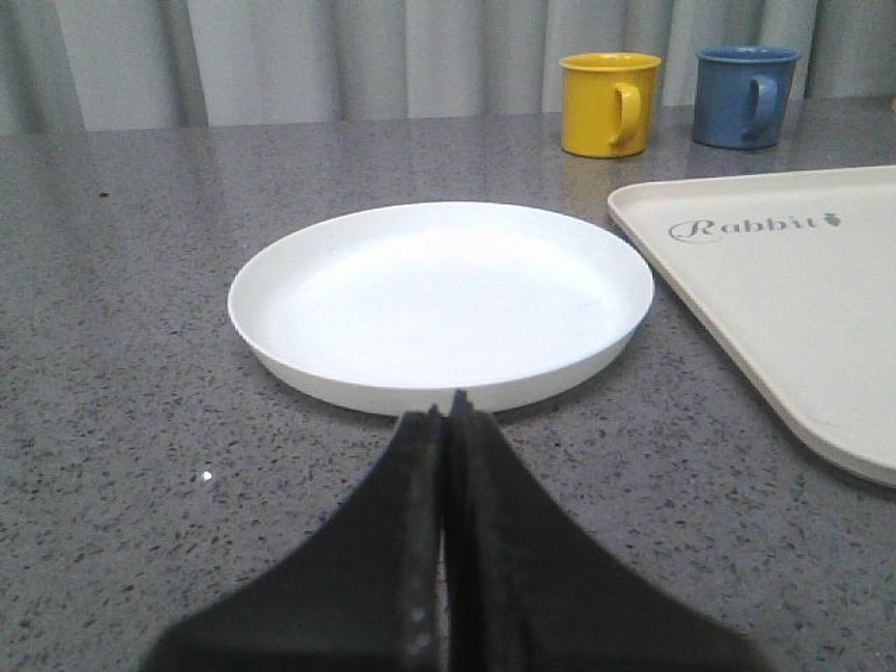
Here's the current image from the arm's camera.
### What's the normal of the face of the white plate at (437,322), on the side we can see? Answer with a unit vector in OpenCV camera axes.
x=-0.04, y=-0.86, z=-0.50

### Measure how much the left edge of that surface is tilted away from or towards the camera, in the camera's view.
6° away from the camera.

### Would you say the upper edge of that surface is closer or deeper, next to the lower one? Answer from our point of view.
Deeper.

